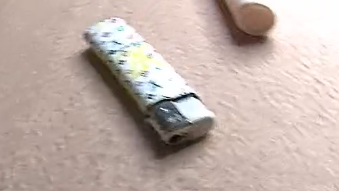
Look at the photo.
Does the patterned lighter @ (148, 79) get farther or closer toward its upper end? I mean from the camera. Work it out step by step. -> Ends: upper (98, 20); lower (194, 142)
Axis, lower to upper (right, down, forward): [-0.44, -0.61, 0.66]
Result: Farther.
